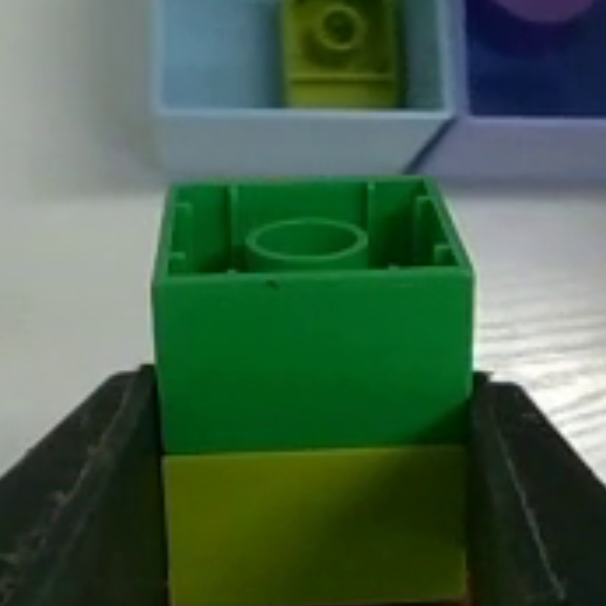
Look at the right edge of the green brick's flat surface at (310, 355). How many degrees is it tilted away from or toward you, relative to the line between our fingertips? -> away by 4 deg
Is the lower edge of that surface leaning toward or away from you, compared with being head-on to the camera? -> away
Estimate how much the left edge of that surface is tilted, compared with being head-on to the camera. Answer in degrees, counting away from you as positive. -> -2
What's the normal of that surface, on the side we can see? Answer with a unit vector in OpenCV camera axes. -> [0.03, 0.36, -0.93]
